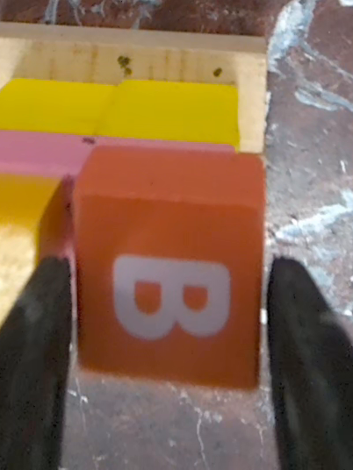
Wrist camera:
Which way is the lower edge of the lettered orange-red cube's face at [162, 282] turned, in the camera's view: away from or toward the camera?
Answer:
away from the camera
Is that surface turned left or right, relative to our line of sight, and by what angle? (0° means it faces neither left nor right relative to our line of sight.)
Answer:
9° left
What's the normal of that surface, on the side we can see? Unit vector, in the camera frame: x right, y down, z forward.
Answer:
x=-0.12, y=0.50, z=-0.86
